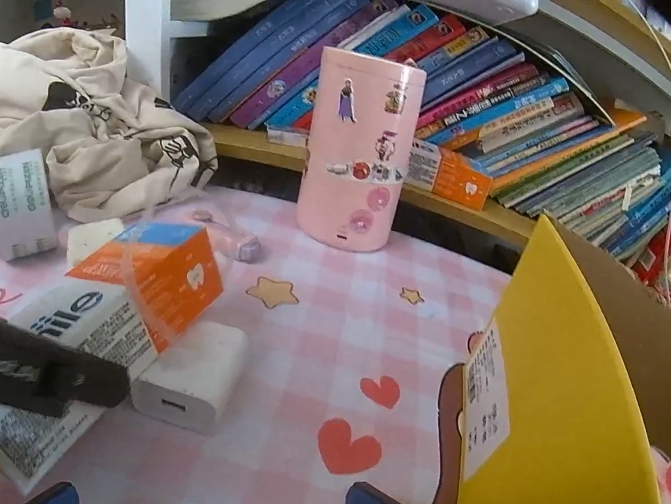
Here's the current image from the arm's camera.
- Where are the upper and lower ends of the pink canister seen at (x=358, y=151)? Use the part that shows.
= (x=373, y=55) and (x=339, y=248)
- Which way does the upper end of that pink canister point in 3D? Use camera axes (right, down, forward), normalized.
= [0.20, -0.86, -0.46]
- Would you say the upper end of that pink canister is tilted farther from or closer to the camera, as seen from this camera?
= Closer.
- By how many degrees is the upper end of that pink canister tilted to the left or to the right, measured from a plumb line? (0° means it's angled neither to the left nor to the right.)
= Left by 2 deg.
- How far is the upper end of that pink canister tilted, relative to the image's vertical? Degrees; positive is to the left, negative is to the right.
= -10
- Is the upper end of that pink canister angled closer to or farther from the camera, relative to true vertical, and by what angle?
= Farther by 1 deg.
